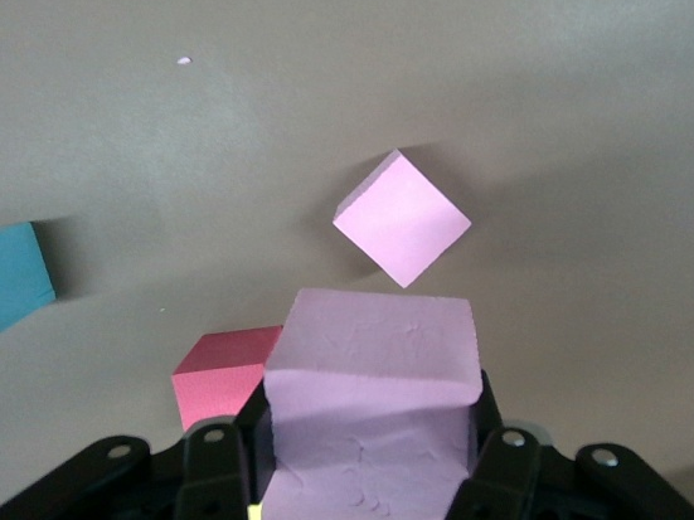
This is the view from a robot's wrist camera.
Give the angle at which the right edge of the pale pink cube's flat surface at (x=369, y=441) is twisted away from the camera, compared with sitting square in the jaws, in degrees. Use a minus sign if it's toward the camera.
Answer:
-2
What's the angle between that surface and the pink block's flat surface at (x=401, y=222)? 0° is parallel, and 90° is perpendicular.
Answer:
6 degrees
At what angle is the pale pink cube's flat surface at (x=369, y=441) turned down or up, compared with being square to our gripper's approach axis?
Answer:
10 degrees down
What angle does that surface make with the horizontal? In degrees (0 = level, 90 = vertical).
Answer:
6 degrees
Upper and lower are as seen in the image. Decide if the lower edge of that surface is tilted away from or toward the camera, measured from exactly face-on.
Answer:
away
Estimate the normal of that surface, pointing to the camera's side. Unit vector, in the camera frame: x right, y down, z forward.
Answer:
[-0.15, 0.33, -0.93]
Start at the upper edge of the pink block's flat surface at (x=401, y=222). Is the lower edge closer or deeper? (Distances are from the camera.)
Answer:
deeper
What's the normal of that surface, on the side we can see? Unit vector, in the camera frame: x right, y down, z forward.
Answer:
[-0.05, 0.29, -0.95]
